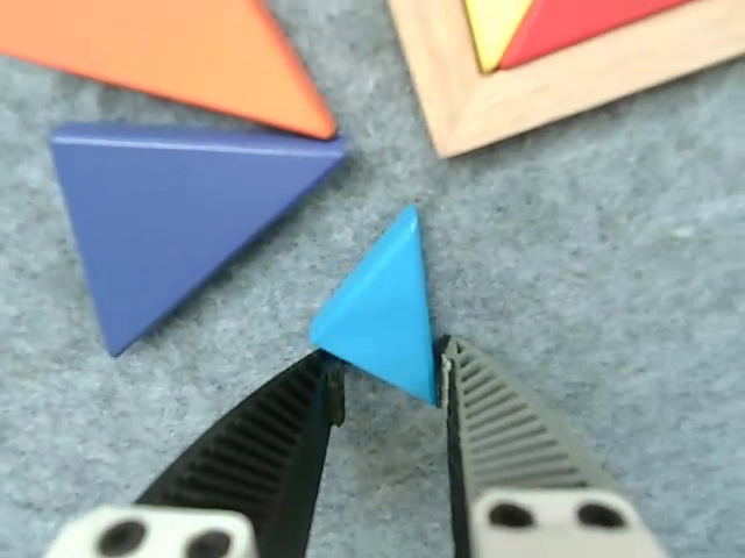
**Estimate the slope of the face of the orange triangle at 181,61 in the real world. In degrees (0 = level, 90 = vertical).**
1°

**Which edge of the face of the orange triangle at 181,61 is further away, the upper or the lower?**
lower

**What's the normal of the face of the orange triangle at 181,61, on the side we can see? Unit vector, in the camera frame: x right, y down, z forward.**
(0.01, 0.53, -0.85)

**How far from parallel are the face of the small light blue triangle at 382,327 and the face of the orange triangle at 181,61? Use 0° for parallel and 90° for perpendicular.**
2°

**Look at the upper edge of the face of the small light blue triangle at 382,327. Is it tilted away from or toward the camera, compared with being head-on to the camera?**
toward

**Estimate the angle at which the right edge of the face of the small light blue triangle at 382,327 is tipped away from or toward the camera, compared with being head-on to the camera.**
away by 2°

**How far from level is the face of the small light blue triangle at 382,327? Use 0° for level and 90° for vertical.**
1°

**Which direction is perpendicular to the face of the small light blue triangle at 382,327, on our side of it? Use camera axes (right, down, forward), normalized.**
(0.02, 0.55, -0.84)

